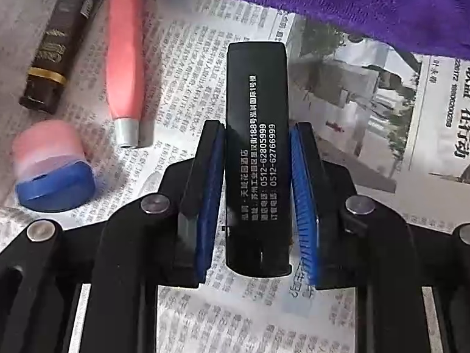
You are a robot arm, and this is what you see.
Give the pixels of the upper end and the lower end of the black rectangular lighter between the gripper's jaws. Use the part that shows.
x=258, y=41 and x=259, y=278
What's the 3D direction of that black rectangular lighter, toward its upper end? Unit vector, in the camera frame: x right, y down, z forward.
x=0.01, y=-1.00, z=0.06
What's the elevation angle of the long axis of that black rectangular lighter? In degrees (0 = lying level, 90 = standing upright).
3 degrees
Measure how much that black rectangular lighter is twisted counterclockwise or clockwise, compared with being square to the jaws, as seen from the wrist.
0 degrees
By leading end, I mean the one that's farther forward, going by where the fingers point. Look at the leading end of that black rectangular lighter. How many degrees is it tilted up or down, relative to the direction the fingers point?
50 degrees up
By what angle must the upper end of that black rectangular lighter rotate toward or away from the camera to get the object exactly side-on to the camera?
turn it 7 degrees toward the camera
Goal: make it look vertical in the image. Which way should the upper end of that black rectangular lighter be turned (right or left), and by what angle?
0 degrees
